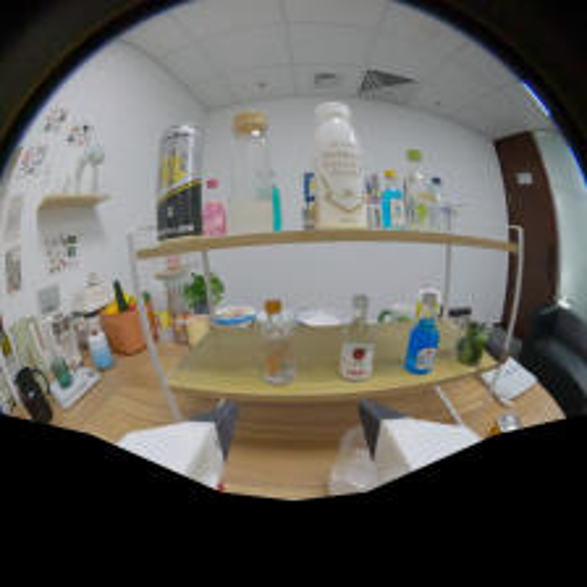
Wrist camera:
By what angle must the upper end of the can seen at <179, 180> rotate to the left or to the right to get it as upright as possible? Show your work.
Ends: upper <184, 124>; lower <180, 237>
Axis, lower to upper (right, down, forward): [-0.04, -0.97, -0.24]
Up: [-0.05, -0.97, -0.25]
Result: turn it left by 1°

